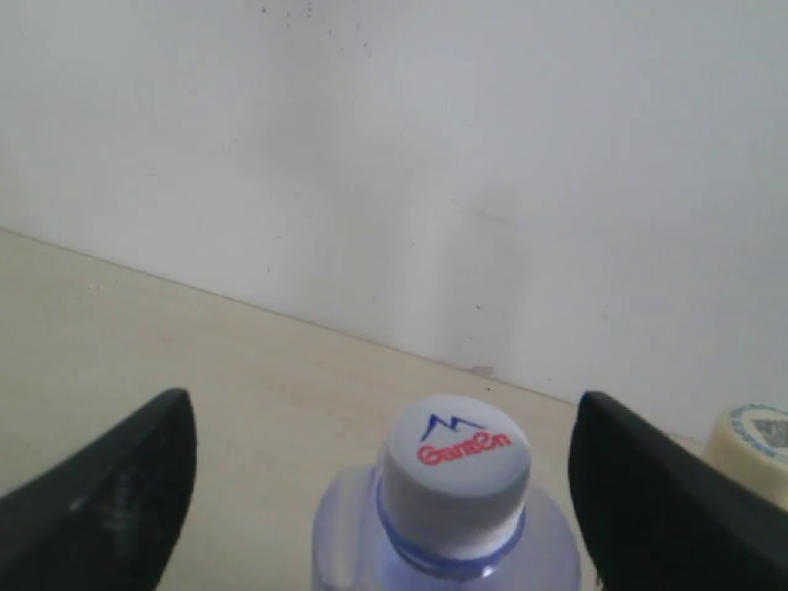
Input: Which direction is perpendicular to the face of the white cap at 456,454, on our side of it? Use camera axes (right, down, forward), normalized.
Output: (0.05, -0.87, -0.49)
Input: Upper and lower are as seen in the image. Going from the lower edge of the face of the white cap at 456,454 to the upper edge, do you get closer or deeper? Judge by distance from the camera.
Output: deeper
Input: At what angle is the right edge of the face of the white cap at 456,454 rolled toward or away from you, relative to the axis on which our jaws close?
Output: away by 1°
